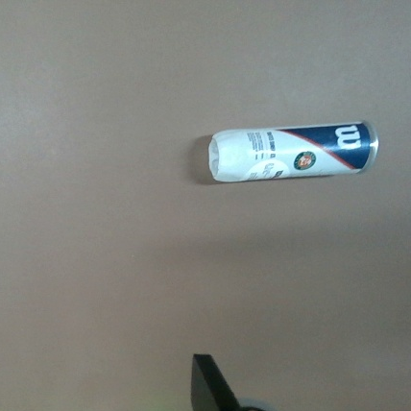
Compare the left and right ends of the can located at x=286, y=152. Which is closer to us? left
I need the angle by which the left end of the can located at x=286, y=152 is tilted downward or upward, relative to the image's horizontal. 5 degrees down
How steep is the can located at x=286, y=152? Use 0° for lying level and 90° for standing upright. 0 degrees
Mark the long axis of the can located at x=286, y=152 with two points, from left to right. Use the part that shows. x=209, y=159 and x=378, y=144
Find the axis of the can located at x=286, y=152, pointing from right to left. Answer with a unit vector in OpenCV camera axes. x=-0.97, y=0.07, z=-0.22
